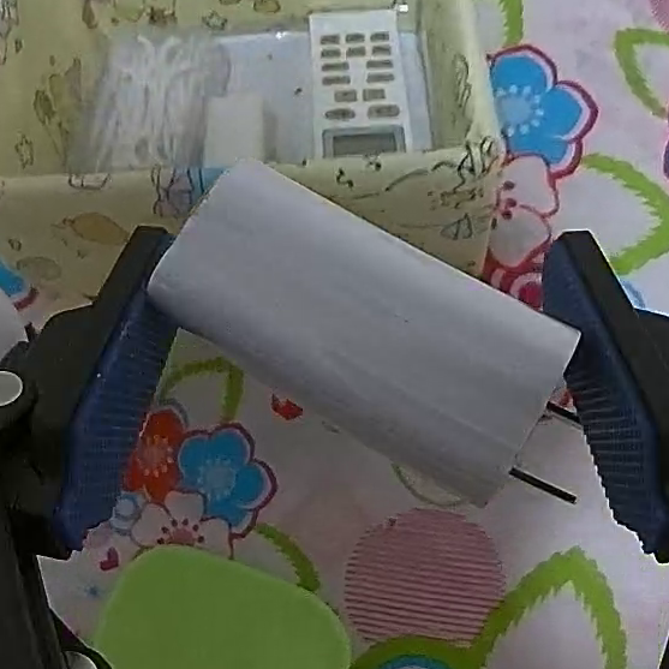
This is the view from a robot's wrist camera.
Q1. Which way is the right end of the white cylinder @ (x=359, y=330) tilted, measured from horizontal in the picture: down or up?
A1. down

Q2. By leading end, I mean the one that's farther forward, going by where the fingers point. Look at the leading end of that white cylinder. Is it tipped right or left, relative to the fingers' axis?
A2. left

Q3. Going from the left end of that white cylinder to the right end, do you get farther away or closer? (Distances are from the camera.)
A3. closer

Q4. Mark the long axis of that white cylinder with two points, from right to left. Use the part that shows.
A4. (x=535, y=432) and (x=190, y=216)

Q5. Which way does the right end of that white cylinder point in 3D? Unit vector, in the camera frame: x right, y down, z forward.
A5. [0.81, 0.54, -0.22]

